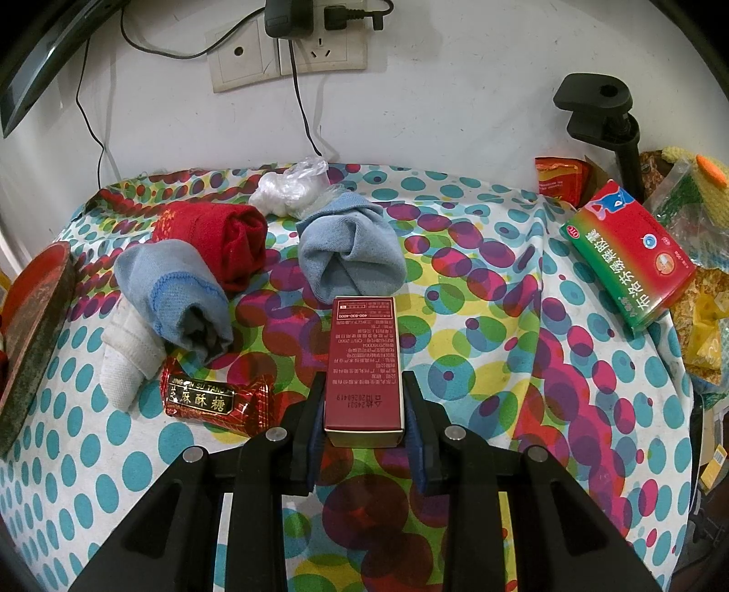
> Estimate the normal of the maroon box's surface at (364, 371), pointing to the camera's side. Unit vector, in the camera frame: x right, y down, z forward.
[-0.01, -0.66, -0.75]
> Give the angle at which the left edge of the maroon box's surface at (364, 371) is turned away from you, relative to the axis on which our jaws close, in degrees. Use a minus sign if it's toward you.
1
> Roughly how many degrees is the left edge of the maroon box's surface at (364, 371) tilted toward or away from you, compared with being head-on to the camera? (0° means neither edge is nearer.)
1° away.
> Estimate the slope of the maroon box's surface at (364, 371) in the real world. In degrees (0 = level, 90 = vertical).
1°.
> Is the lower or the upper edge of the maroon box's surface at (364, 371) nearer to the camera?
Lower.
